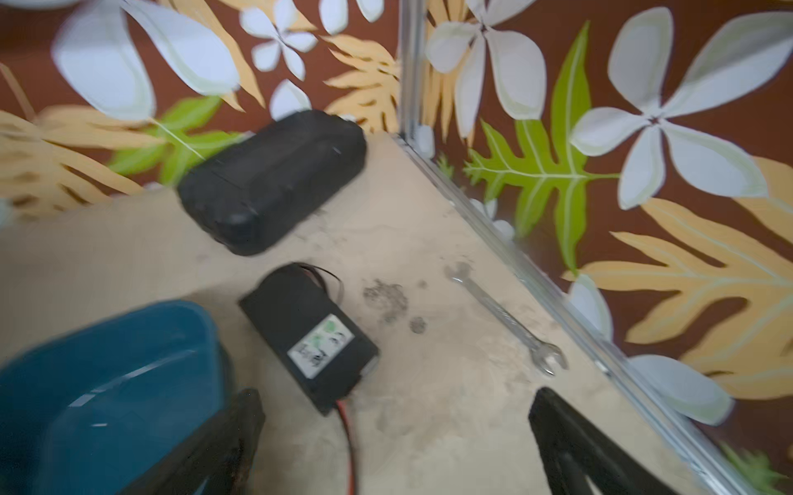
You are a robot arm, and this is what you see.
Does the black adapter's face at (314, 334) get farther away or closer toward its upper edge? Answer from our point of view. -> farther away
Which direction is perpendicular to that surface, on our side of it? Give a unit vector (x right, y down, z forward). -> (0.05, -0.64, -0.77)
